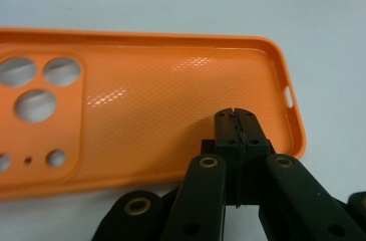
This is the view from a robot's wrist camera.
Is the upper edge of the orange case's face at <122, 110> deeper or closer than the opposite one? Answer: Deeper
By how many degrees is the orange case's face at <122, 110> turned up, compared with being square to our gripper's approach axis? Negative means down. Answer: 39
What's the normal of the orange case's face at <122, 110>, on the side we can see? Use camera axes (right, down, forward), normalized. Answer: (0.09, -0.36, -0.93)
